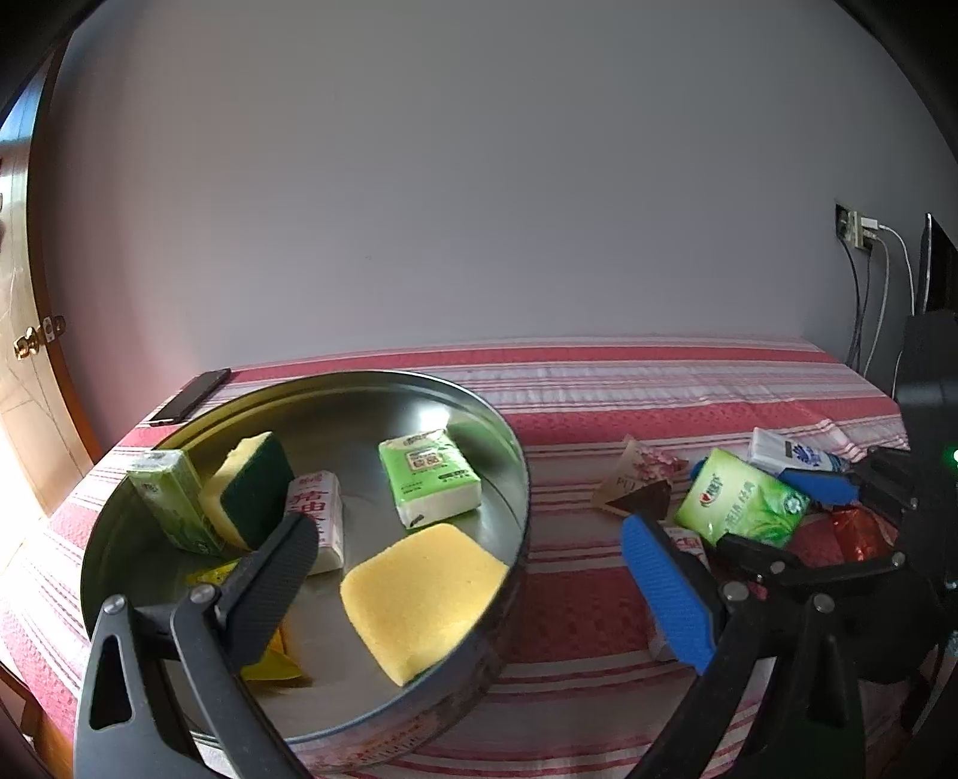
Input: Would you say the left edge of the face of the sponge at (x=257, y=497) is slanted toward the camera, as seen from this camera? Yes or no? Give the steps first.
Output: Normal (right, down, forward): x=0.97, y=-0.07, z=-0.24
Result: Yes.
